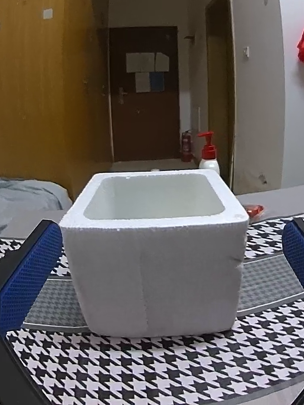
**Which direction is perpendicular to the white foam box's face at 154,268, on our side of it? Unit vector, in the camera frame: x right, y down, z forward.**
x=0.00, y=0.39, z=-0.92

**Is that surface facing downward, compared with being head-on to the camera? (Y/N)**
Y

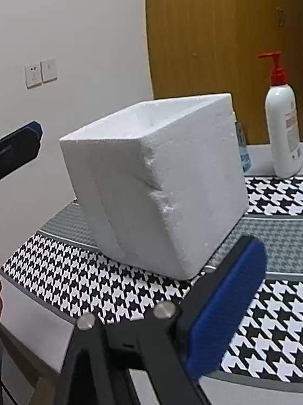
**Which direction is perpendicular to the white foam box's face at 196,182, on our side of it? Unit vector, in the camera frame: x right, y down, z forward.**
x=0.70, y=0.07, z=-0.71

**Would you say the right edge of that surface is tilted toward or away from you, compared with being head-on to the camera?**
Away from me.

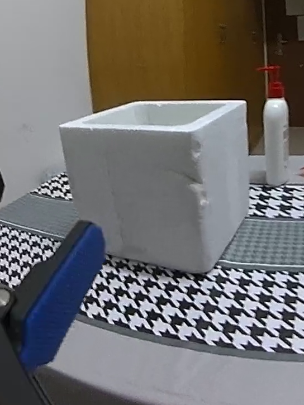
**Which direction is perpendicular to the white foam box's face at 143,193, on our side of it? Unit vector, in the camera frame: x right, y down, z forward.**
x=-0.49, y=0.41, z=-0.77

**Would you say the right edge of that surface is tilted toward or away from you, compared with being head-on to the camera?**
Toward me.

